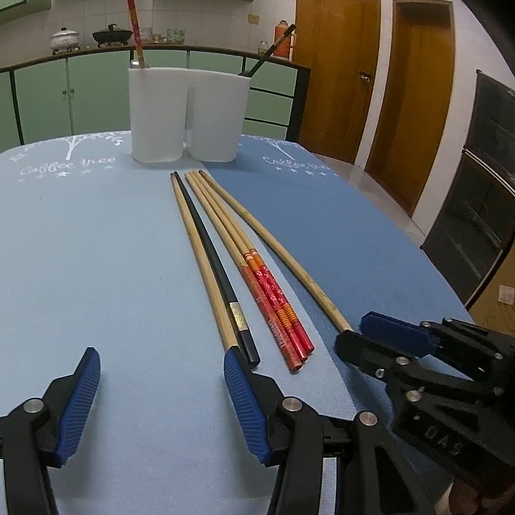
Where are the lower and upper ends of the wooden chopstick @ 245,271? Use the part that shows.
296,371 and 186,175
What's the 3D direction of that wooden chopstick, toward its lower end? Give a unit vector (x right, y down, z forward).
(0.42, 0.64, -0.65)
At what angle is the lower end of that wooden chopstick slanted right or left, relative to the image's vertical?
right by 29°
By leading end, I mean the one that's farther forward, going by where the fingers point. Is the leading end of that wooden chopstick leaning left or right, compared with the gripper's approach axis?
left
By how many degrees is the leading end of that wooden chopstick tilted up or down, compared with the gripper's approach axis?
up by 30°
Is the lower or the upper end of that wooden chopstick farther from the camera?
upper
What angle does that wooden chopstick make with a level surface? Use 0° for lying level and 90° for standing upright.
1°
